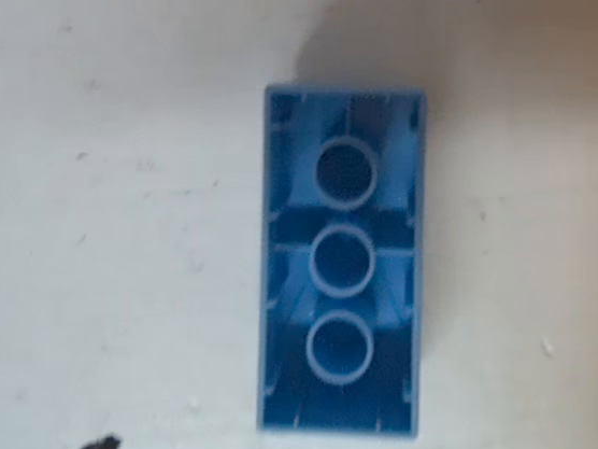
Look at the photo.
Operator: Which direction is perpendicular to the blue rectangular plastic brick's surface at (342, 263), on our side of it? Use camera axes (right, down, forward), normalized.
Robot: [-0.19, 0.24, -0.95]
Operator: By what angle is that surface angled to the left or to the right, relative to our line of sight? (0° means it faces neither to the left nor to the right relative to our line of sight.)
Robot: 8° to the left.
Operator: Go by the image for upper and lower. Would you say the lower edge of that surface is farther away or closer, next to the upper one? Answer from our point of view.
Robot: Farther away.
